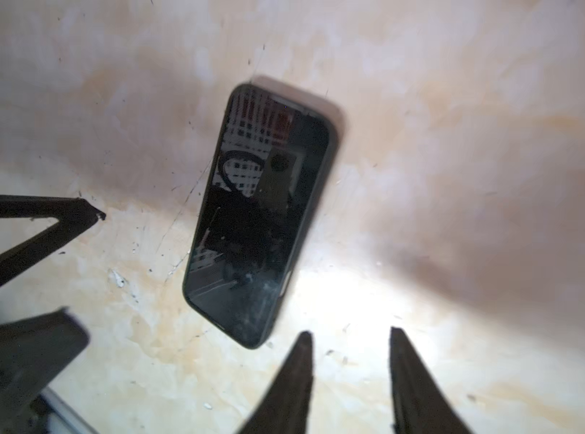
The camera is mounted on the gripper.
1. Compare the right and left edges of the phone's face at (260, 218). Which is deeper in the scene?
Left.
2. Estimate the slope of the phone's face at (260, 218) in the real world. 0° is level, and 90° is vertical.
1°.
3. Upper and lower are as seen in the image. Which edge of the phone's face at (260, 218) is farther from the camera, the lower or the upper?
Lower.
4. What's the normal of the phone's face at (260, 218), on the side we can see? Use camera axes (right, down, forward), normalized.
x=-0.51, y=0.11, z=-0.85
